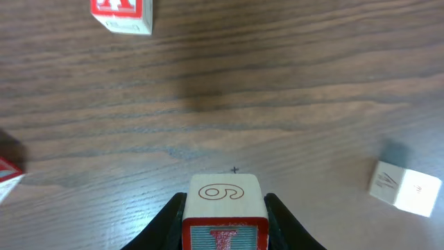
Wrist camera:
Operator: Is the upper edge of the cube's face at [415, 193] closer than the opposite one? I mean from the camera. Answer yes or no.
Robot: yes
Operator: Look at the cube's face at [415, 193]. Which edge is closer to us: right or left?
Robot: left
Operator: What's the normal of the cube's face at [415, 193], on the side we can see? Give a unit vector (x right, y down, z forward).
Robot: [0.11, 0.08, -0.99]
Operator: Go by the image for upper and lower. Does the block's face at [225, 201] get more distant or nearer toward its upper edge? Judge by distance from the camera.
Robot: more distant
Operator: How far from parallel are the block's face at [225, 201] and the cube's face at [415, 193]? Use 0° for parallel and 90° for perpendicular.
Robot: 78°
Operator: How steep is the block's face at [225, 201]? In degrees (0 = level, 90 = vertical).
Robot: 78°
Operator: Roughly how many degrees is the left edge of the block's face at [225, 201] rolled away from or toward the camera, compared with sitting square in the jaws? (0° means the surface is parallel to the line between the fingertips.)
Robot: 2° away
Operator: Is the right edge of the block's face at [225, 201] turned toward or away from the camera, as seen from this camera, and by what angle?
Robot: 2° toward
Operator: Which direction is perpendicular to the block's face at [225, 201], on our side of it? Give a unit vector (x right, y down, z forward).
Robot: [-0.02, -0.96, -0.29]
